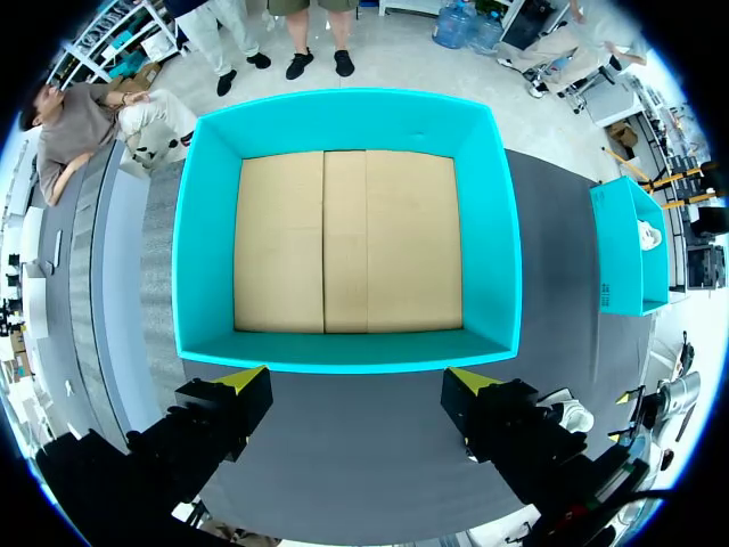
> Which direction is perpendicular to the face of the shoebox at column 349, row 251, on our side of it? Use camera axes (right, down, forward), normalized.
[0.04, -0.03, -1.00]
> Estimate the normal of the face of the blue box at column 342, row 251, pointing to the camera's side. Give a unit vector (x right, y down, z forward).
[0.04, -0.03, -1.00]
